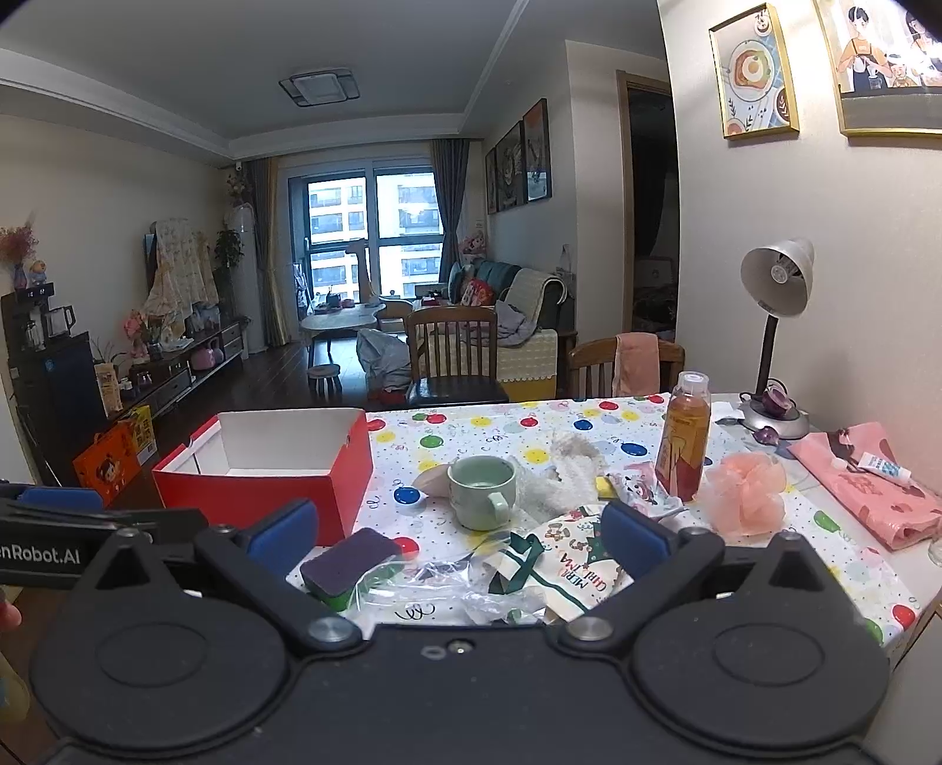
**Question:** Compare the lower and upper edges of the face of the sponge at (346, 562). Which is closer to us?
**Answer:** Lower

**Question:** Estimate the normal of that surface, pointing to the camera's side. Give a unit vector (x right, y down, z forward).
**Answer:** x=-0.06, y=-0.95, z=-0.29

